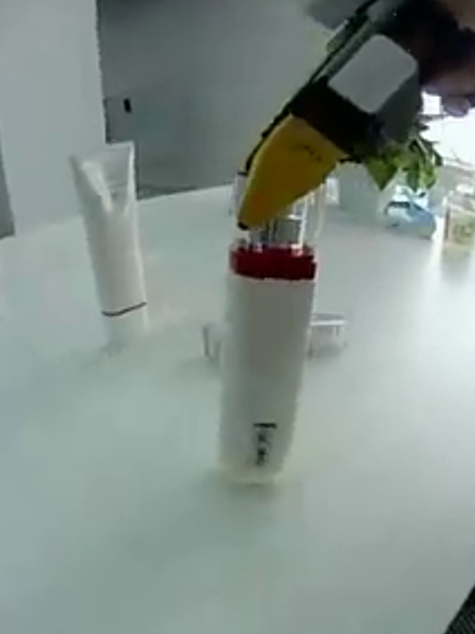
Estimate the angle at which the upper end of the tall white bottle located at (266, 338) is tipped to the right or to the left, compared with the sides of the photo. To the right by 6 degrees
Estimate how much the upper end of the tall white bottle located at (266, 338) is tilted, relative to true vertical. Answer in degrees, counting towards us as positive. -4
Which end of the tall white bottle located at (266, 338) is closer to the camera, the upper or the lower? The upper end
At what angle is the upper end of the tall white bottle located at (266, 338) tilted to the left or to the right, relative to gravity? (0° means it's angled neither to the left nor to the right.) To the right by 5 degrees
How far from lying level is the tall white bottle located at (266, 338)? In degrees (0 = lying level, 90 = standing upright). 84 degrees
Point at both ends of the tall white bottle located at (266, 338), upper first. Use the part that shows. (280, 196) and (250, 480)
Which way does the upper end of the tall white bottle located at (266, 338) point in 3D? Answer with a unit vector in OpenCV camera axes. (0.07, -0.94, -0.33)
